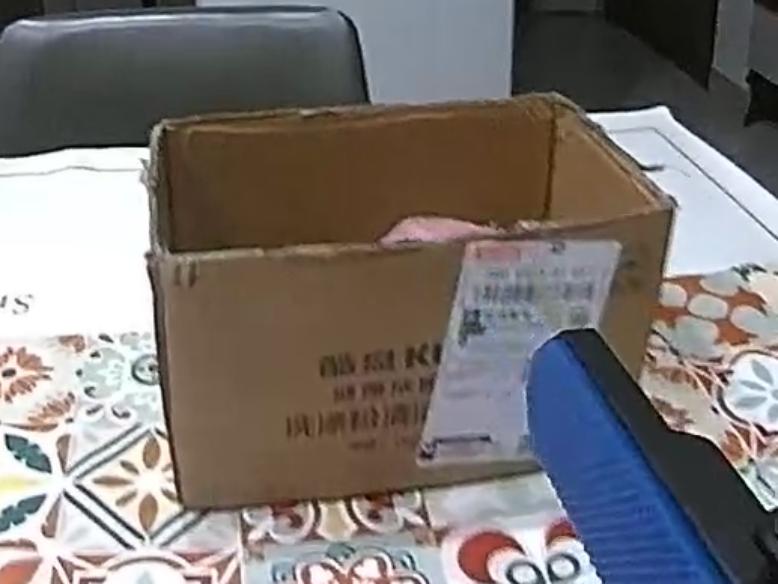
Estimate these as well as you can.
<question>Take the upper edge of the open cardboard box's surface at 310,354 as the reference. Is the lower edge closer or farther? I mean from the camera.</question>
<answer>Farther</answer>
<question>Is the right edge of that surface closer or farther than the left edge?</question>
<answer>Farther</answer>
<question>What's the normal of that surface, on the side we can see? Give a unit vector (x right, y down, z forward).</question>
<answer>[0.20, 0.55, -0.81]</answer>
